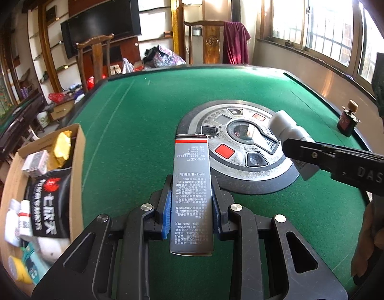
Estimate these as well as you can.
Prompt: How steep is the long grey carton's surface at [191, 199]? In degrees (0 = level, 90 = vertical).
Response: 11 degrees

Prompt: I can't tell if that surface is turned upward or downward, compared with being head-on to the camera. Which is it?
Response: upward

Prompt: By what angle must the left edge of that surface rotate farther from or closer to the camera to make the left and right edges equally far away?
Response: turn it 2 degrees closer to the camera

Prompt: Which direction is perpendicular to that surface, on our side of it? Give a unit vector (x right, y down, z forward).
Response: (-0.03, -0.53, -0.85)

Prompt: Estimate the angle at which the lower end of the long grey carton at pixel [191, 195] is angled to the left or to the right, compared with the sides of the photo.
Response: 1 degree to the left

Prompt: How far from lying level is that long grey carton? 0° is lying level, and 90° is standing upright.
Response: 11 degrees

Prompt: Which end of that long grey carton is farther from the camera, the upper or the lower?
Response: the upper end

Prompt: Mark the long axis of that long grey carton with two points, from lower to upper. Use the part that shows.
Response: [190, 256] and [192, 134]

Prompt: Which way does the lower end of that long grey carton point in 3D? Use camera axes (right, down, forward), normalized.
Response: (-0.01, 0.85, -0.53)

